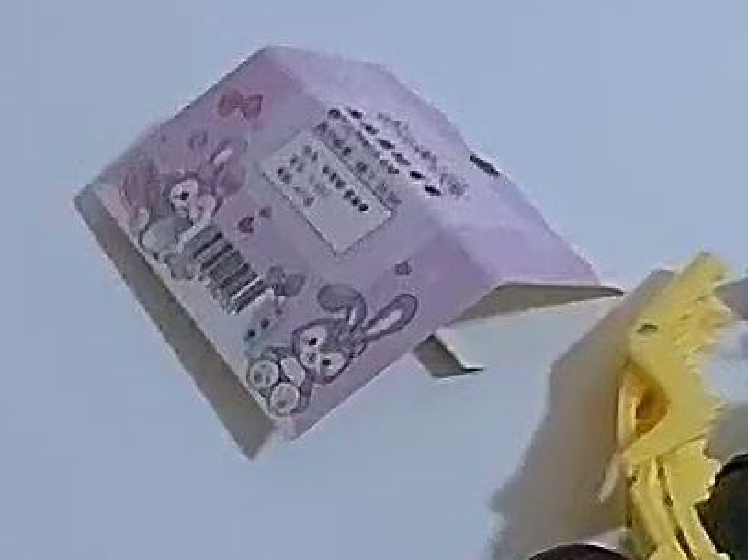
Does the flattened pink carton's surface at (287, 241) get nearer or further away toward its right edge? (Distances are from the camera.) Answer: Nearer.
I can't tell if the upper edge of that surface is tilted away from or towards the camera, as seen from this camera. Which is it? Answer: Away from the camera.
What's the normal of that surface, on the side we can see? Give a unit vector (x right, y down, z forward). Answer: [-0.21, -0.43, -0.88]
